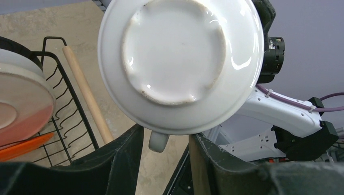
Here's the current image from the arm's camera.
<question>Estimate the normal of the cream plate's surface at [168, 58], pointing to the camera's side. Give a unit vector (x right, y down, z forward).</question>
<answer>x=-0.22, y=0.17, z=-0.96</answer>
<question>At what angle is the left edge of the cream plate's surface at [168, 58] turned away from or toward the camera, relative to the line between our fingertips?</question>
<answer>away from the camera by 13°</answer>
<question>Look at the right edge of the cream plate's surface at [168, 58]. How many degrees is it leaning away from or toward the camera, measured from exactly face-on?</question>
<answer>toward the camera by 14°</answer>
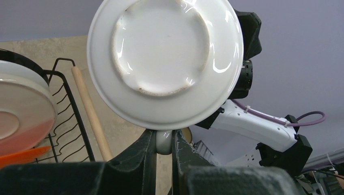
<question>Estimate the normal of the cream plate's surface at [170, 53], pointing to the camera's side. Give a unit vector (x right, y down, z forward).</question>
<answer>x=-0.08, y=0.07, z=-0.99</answer>
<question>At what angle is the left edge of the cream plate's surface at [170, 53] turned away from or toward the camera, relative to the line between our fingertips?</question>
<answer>away from the camera by 4°</answer>
